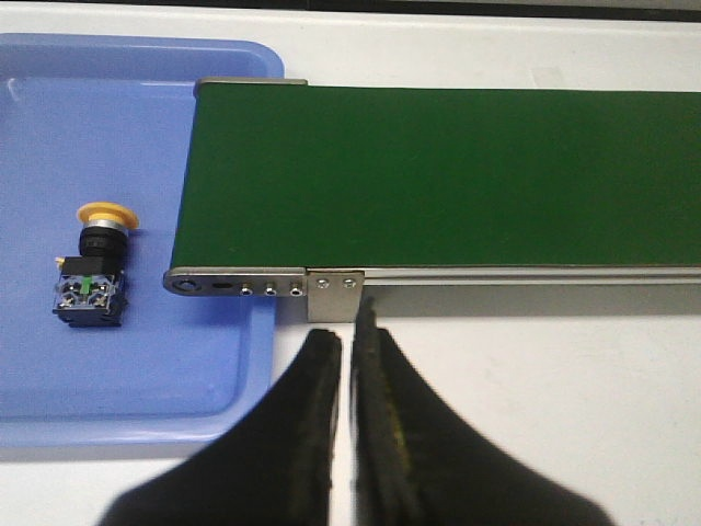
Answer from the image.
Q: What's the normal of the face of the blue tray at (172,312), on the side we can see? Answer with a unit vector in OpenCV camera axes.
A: [0.04, -0.49, -0.87]
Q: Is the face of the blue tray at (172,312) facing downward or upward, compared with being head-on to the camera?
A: up
